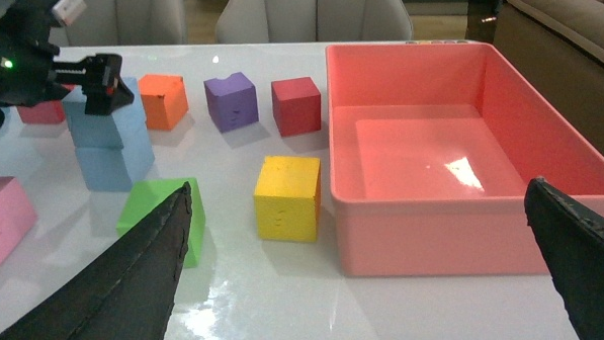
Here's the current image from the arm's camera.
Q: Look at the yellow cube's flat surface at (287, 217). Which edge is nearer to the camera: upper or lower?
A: Upper.
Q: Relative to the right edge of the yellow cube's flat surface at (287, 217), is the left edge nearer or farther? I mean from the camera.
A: Farther.
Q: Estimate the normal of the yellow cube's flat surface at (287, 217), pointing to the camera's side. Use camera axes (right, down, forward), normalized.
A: (-0.09, 0.66, -0.75)
